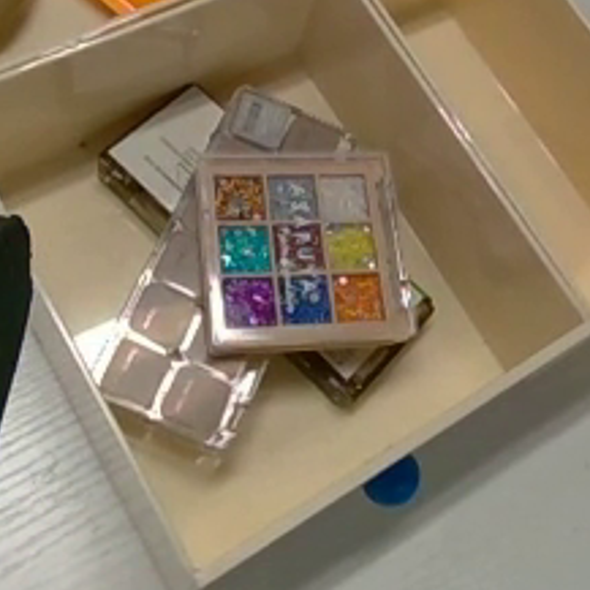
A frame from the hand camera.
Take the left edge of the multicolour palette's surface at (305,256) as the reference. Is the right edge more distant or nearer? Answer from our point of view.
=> more distant
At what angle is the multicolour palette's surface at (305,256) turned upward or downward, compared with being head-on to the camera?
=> up by 23°
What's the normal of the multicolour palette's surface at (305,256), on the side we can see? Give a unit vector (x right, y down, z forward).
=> x=0.22, y=-0.35, z=-0.91
